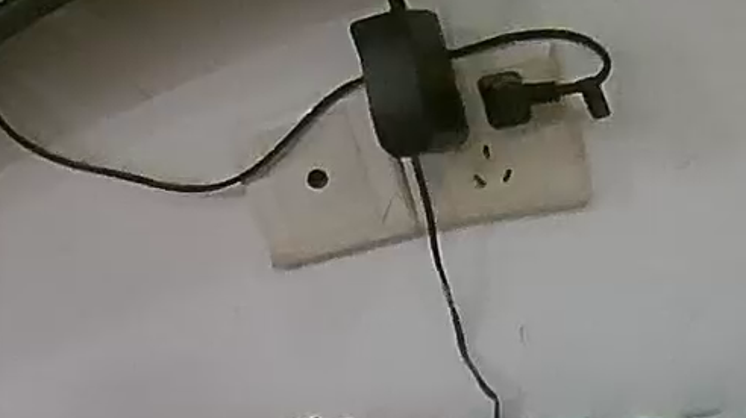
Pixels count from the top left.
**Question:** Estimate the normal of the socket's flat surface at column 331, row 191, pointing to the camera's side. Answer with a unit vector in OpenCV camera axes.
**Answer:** (-0.36, 0.19, -0.91)

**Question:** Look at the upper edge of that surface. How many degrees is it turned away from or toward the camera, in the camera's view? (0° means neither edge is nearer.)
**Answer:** 11 degrees toward.

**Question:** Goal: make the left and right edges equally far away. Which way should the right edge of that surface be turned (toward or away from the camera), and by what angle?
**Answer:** Turn it 24 degrees away from the camera.

